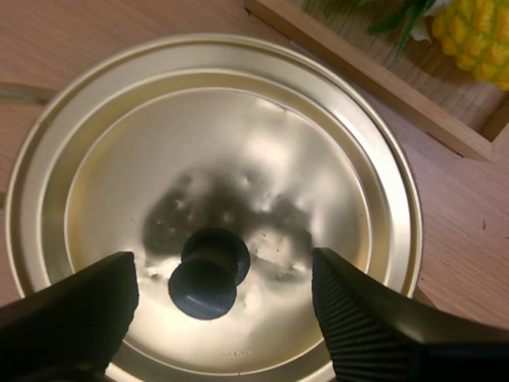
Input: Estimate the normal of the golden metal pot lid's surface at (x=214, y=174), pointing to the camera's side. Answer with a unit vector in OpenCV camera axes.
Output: [-0.03, 0.24, -0.97]
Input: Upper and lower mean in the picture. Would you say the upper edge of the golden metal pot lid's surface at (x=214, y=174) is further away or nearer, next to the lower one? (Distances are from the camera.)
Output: Nearer.
